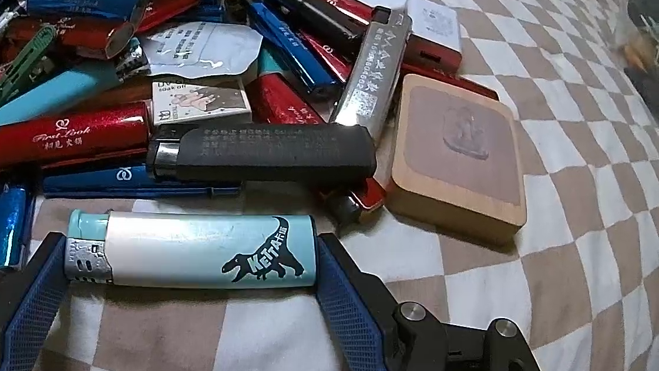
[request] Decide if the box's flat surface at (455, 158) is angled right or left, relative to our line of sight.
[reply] right
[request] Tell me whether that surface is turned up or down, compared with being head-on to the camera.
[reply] up
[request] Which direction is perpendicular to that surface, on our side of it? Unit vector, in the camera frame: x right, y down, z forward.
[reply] [0.16, -0.58, -0.80]
